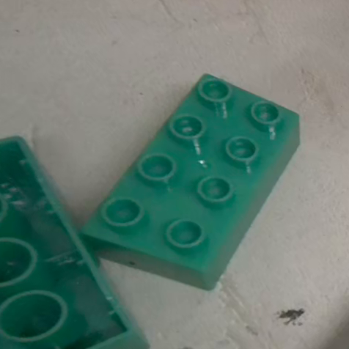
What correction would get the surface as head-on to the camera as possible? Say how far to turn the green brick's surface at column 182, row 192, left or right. turn it right by 6°
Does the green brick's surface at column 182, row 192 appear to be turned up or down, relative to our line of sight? up
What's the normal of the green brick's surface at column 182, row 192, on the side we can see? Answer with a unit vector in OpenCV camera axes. [-0.10, -0.46, -0.88]
